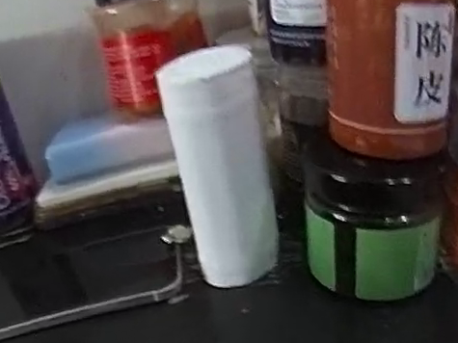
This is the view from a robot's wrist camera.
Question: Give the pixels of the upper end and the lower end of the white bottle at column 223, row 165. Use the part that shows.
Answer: column 202, row 49 and column 243, row 284

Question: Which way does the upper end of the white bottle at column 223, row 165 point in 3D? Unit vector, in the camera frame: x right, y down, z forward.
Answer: [-0.14, -0.87, -0.47]

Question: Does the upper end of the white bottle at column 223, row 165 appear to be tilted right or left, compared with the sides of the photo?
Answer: left

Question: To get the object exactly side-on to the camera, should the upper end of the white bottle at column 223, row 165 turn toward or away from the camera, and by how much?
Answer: turn it 29° away from the camera

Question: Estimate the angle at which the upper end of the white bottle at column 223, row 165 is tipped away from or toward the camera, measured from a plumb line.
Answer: 1° toward

